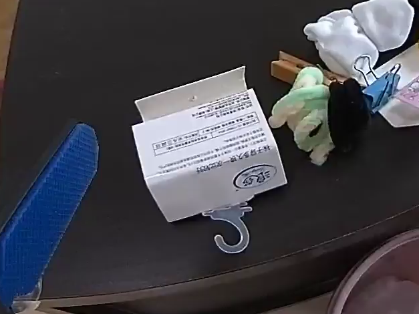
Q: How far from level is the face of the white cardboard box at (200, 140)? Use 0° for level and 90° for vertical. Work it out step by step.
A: Normal (right, down, forward): [-0.15, -0.34, -0.93]
Up: [-0.14, -0.44, -0.89]
Result: 6 degrees
